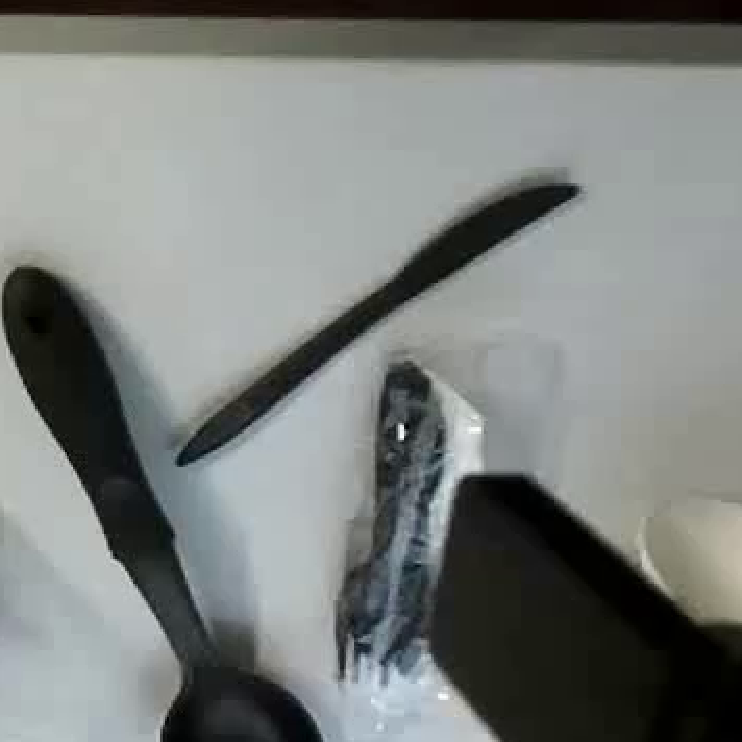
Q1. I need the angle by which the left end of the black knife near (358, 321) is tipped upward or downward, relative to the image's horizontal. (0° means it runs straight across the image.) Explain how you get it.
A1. Ends: left (174, 461); right (560, 167)
Result: Downward by 37 degrees

